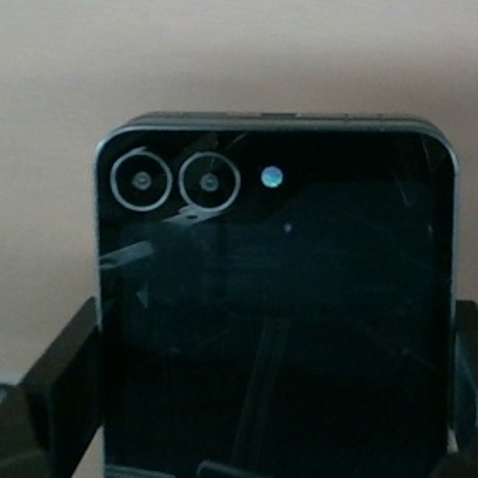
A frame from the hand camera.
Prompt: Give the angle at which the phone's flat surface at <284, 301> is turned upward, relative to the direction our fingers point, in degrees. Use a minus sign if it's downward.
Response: 0

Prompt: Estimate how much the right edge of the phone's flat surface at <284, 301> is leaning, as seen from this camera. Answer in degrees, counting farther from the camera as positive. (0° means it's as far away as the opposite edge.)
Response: -3

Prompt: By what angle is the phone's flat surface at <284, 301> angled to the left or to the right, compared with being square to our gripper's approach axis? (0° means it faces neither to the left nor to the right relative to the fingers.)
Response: 0°

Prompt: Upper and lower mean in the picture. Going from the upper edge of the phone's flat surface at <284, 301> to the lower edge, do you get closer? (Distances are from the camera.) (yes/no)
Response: no

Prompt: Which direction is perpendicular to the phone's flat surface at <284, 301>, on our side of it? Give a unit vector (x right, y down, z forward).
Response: x=-0.12, y=0.32, z=-0.94

